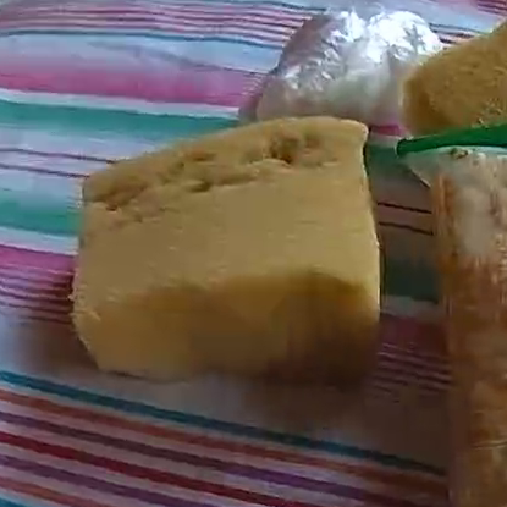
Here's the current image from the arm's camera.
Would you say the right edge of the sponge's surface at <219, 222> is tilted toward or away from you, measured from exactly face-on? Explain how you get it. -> Normal (right, down, forward): (-0.21, -0.72, -0.66)
Result: Toward
